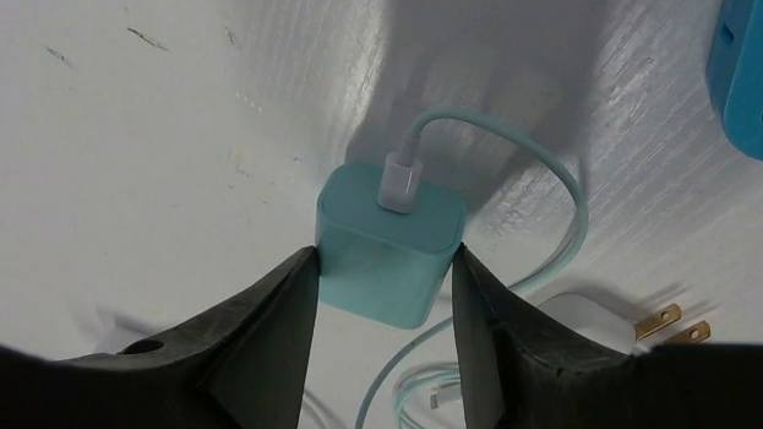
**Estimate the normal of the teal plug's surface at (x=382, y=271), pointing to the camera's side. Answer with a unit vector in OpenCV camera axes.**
x=-0.31, y=0.66, z=-0.68

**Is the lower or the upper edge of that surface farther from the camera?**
lower

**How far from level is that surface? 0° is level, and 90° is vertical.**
3°

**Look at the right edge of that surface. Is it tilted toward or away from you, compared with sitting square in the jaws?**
toward

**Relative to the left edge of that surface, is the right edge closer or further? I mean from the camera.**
closer

